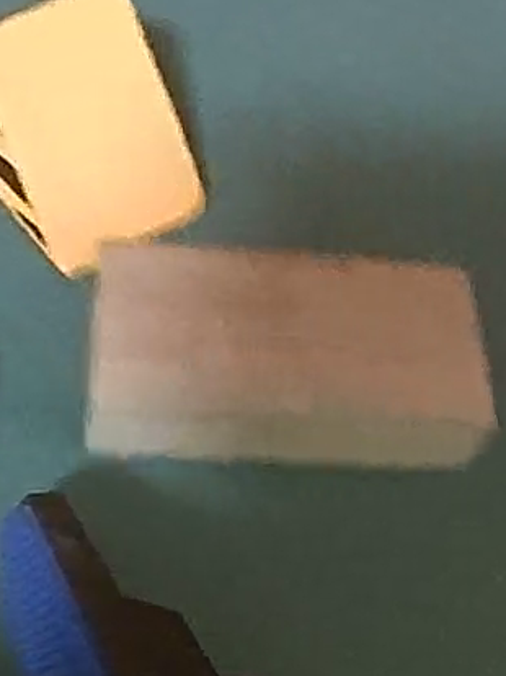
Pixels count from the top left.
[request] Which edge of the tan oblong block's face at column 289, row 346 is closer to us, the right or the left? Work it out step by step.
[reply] Normal (right, down, forward): [0.22, -0.52, -0.83]
Result: the left edge
